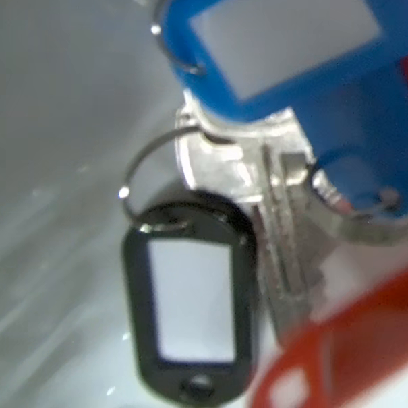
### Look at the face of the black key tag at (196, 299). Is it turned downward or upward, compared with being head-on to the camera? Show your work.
Normal (right, down, forward): (-0.40, 0.56, -0.73)
Result: Down

